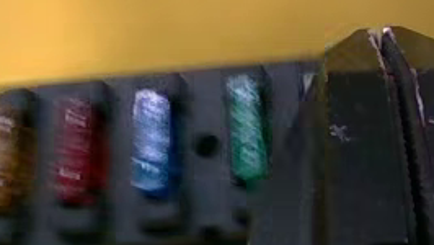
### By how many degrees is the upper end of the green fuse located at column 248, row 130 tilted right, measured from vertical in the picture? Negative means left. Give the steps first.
Ends: upper column 243, row 74; lower column 252, row 187
Result: -4

